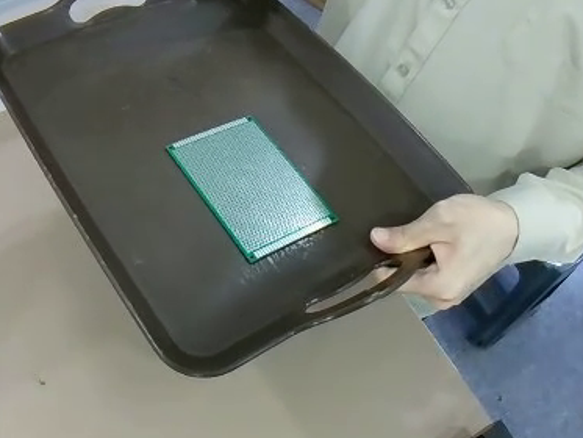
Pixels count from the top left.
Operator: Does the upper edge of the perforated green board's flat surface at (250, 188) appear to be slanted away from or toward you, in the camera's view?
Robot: away
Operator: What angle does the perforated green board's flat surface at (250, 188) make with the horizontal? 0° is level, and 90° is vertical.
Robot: 5 degrees
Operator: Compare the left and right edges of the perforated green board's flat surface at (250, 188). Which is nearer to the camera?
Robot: left
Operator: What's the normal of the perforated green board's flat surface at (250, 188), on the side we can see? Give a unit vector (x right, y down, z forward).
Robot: (0.25, -0.56, -0.79)
